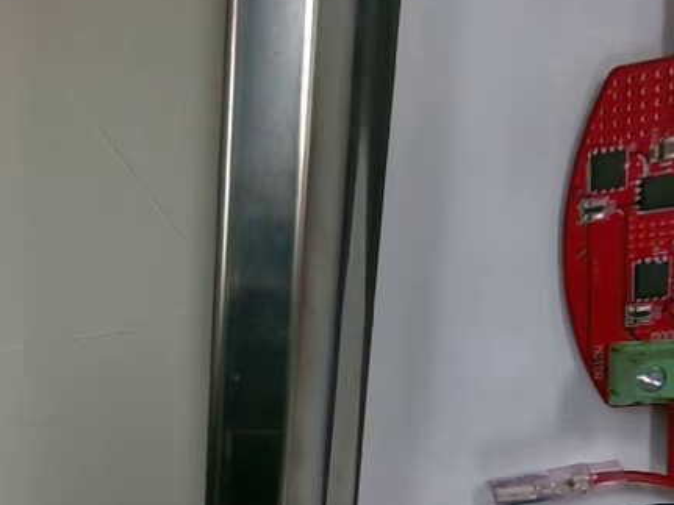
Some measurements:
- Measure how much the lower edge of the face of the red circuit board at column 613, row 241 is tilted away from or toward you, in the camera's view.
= Toward me by 7 deg.
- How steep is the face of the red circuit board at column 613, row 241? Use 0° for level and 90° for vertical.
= 1 deg.
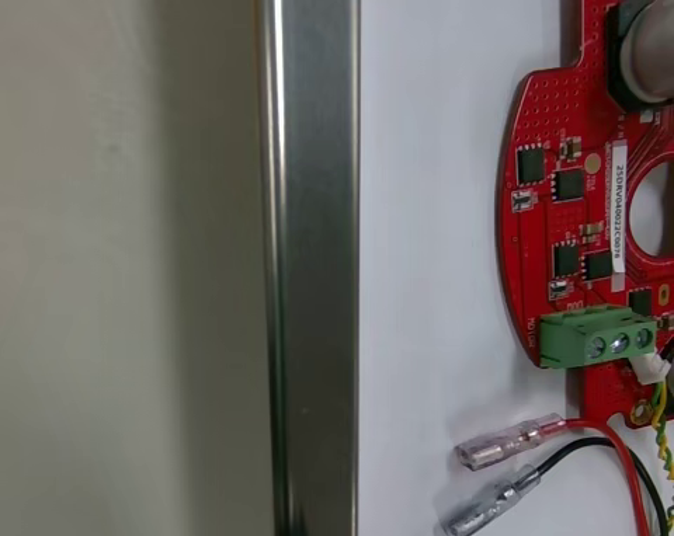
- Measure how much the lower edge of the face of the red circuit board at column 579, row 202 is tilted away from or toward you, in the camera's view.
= Toward me by 4 deg.
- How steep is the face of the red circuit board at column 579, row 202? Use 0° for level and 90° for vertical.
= 2 deg.
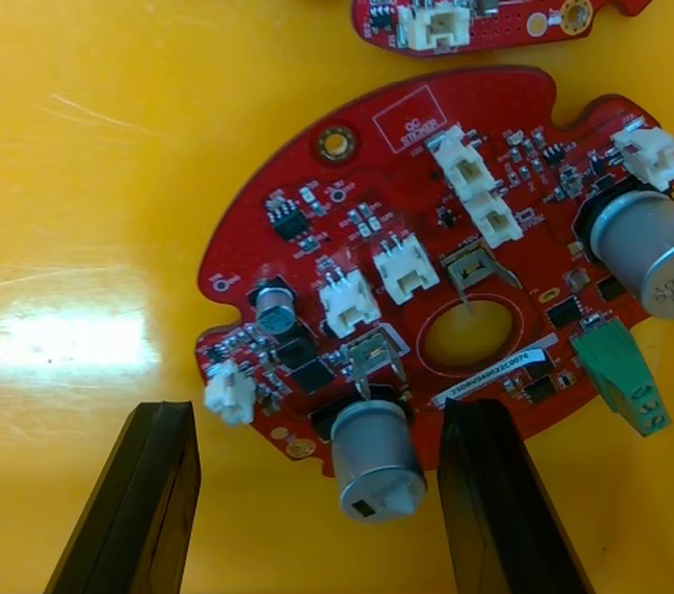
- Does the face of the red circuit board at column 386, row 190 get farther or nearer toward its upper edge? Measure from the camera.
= Nearer.
